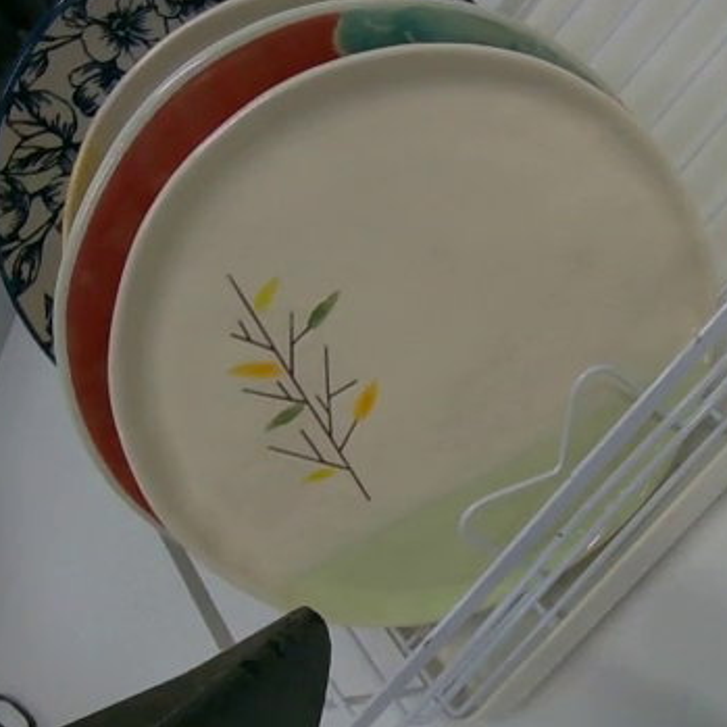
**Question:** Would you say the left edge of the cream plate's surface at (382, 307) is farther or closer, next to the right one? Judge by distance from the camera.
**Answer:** closer

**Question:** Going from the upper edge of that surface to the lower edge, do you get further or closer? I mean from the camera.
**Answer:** further

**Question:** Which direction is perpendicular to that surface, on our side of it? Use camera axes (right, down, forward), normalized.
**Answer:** x=0.17, y=0.39, z=-0.91

